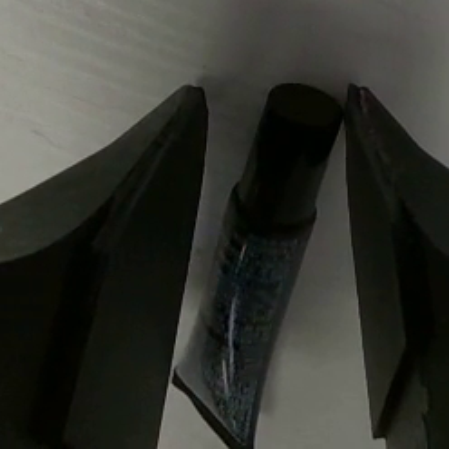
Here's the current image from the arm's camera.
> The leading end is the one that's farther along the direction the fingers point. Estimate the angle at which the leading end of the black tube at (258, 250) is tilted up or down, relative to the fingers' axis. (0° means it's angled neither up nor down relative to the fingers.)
61 deg up
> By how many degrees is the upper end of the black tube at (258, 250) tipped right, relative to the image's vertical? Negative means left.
17
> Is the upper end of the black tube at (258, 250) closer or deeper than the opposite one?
closer
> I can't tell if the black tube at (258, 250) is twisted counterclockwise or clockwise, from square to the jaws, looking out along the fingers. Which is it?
clockwise
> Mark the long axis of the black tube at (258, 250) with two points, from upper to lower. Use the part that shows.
(308, 86) and (201, 438)
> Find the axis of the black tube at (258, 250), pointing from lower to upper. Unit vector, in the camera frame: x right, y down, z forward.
x=0.21, y=-0.76, z=-0.61
